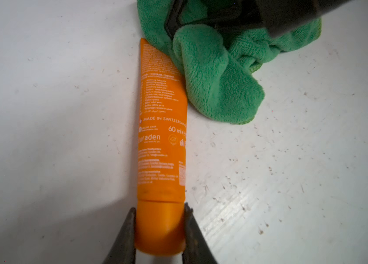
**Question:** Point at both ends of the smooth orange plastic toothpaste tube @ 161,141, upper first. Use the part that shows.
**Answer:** 162,38 and 160,255

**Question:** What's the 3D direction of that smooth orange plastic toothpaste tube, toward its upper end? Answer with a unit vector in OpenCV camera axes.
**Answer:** [-0.04, -0.94, 0.34]

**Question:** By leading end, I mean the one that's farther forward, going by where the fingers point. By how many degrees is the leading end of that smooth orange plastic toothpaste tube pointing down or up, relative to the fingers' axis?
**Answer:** up by 43 degrees

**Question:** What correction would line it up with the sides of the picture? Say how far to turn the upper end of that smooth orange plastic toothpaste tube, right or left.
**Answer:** turn it left by 1 degree

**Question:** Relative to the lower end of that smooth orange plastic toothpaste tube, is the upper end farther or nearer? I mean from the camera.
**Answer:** farther

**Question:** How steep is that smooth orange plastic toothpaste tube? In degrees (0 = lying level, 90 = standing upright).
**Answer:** 4 degrees

